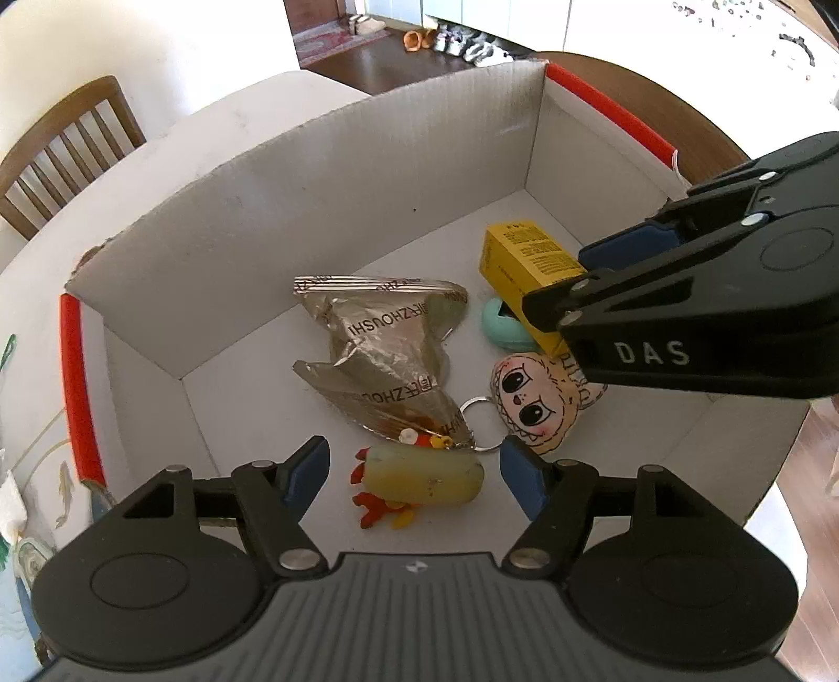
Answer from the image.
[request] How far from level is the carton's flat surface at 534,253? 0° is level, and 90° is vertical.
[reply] 9°
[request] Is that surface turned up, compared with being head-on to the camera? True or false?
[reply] true
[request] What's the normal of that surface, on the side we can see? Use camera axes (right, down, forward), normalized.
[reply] x=0.07, y=-0.54, z=-0.84
